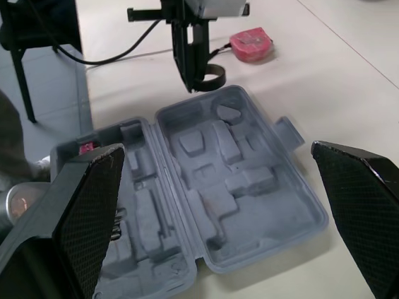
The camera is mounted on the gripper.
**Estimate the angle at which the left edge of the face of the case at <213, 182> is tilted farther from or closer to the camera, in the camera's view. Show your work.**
Normal (right, down, forward): x=-0.07, y=-0.55, z=-0.83
Result: 2° farther

